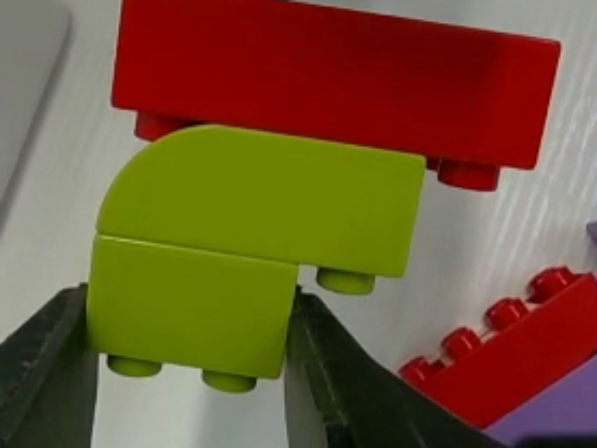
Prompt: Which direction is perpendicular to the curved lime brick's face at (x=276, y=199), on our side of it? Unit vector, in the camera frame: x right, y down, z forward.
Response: [0.01, 0.23, -0.97]

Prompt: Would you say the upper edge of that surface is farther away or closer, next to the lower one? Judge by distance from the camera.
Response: closer

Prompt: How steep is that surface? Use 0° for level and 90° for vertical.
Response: 18 deg

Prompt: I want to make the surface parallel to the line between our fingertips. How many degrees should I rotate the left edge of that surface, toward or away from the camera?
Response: turn it 4 deg toward the camera

